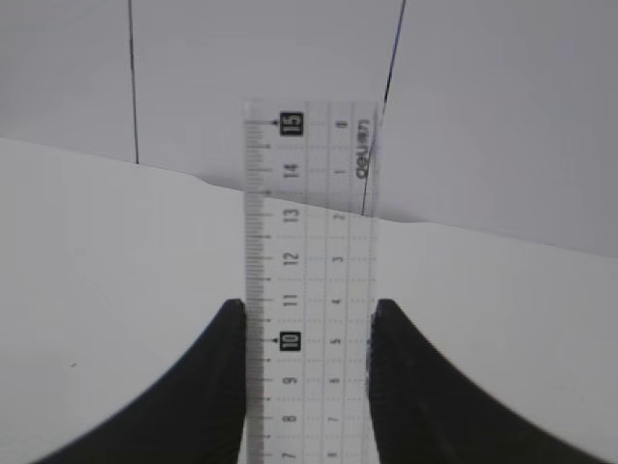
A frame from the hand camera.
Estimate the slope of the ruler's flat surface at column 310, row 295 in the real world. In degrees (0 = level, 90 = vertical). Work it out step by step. Normal (right, down, forward): x=0.04, y=0.24, z=-0.97
Up: x=0.09, y=-0.88, z=-0.47
Result: 76°
